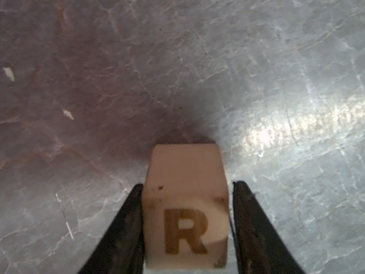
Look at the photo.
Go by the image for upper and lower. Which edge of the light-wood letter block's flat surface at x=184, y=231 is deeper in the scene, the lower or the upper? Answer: lower
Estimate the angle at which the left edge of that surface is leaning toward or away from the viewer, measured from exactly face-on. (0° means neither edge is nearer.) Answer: 1° toward
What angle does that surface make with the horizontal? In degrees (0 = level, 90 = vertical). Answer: 3°
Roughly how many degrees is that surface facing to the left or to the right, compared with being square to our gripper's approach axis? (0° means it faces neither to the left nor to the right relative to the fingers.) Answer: 2° right
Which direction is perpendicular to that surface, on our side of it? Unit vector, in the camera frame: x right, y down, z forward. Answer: x=0.01, y=0.44, z=-0.90
